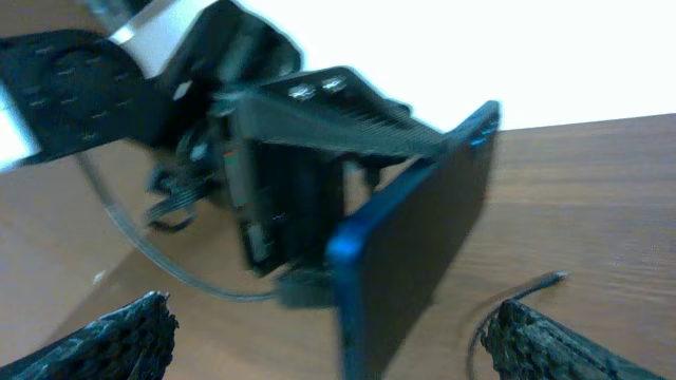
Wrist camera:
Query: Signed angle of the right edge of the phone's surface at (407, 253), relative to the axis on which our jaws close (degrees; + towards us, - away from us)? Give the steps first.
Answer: Normal (right, down, forward): x=0.79, y=0.22, z=-0.57
Line between the fingertips: x=1.00, y=0.01, z=0.00
Result: -52
